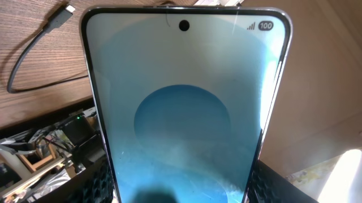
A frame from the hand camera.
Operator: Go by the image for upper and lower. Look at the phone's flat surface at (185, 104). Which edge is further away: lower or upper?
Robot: Lower
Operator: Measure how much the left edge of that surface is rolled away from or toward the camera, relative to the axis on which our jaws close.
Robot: Away by 2°
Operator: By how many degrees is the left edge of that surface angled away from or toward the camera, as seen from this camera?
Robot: Away by 1°
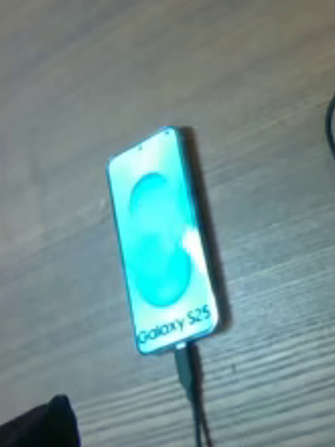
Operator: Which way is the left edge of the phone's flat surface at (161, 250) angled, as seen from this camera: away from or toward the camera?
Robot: Away
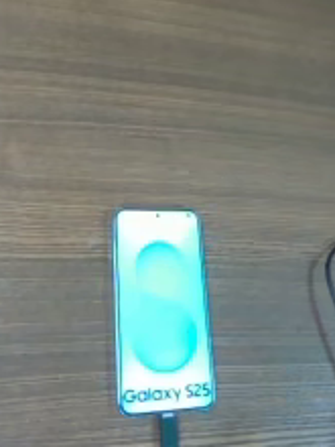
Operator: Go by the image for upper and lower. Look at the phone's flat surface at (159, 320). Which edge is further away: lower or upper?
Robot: Upper
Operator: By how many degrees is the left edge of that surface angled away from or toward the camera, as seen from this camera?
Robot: Toward by 16°
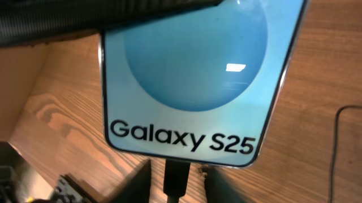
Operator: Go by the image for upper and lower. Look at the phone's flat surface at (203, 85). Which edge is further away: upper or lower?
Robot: Lower
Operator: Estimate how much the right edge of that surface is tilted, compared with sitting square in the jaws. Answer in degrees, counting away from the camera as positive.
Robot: -5
